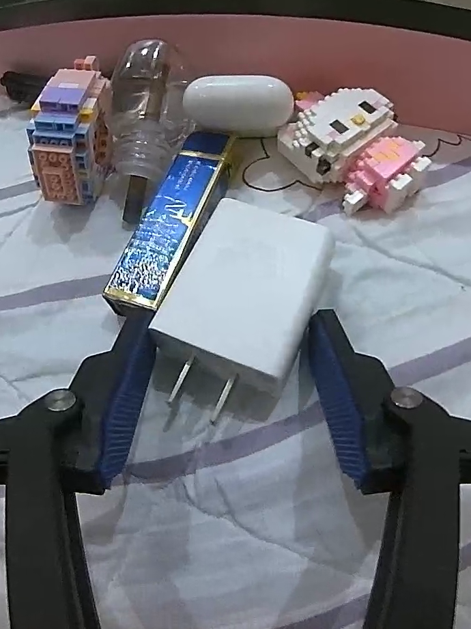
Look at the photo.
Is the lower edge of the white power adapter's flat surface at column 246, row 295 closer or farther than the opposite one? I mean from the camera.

Closer.

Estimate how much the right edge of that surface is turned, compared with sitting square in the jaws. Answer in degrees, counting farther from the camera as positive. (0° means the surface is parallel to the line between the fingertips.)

-6

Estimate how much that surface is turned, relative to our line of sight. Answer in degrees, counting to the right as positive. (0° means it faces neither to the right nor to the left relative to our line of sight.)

-4

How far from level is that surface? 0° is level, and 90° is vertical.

2 degrees.

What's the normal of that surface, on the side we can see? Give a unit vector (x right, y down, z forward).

x=-0.08, y=-0.39, z=-0.92

